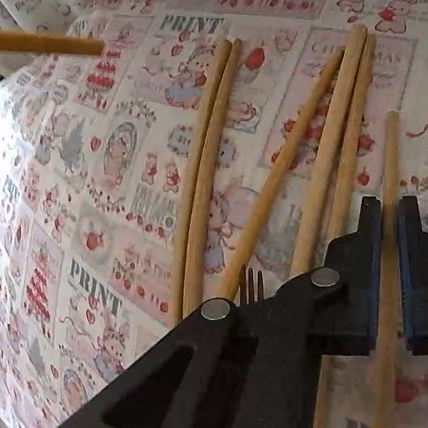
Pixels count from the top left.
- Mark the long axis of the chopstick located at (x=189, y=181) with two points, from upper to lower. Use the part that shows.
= (x=224, y=39) and (x=175, y=325)
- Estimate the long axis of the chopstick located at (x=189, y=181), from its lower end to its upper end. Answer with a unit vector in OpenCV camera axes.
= x=0.16, y=-0.98, z=0.05
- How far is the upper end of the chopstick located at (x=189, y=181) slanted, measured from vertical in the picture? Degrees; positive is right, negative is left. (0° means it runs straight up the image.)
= 10
